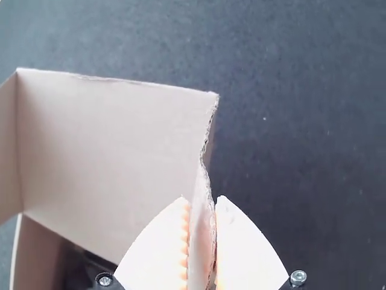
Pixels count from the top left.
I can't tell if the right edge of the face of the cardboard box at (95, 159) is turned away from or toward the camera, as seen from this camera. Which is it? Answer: toward
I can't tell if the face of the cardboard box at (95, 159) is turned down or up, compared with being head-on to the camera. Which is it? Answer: down
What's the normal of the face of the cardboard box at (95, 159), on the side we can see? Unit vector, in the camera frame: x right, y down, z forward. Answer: x=-0.35, y=0.17, z=-0.92
